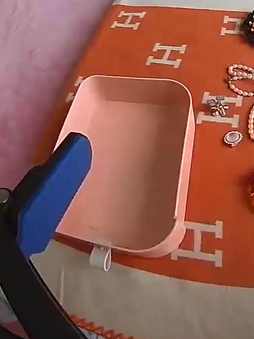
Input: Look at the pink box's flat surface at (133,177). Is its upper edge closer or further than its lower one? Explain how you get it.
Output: Normal (right, down, forward): x=-0.28, y=-0.38, z=-0.88
Result: further
